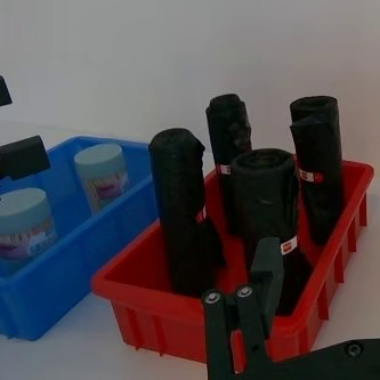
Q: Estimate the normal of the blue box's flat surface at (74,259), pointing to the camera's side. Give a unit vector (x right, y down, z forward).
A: (0.83, 0.22, -0.51)
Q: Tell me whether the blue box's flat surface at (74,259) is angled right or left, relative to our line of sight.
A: right
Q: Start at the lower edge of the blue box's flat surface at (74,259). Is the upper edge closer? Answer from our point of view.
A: yes
